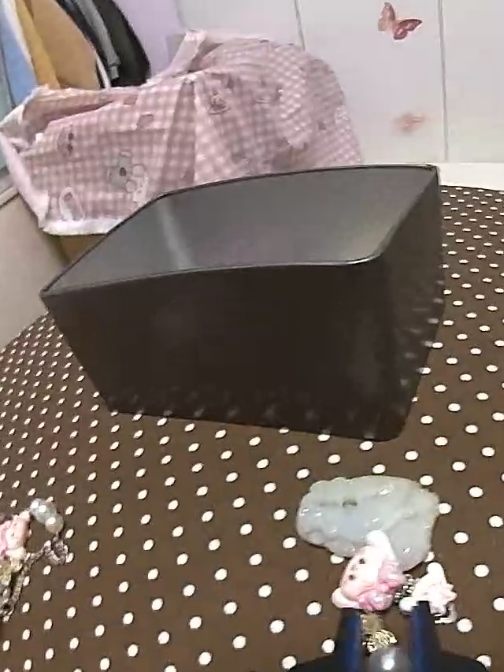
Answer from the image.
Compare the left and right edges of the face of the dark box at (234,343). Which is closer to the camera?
right
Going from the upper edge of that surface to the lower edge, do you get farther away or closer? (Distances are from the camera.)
farther away
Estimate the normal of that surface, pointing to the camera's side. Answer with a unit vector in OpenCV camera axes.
x=-0.43, y=0.60, z=-0.68
